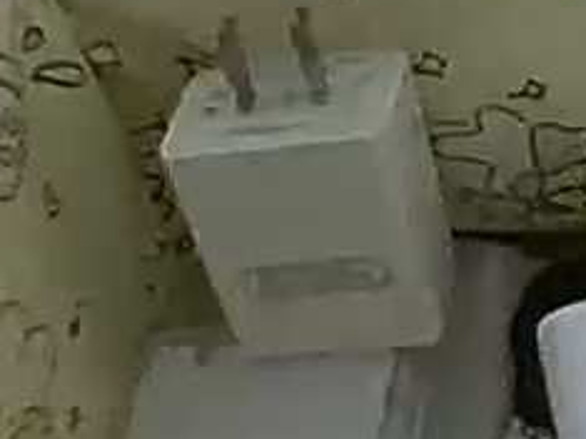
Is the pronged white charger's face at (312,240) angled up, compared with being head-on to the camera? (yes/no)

No.

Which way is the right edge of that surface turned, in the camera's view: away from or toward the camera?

Toward.

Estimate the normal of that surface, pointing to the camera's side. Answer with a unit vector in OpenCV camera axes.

[-0.19, 0.63, -0.76]

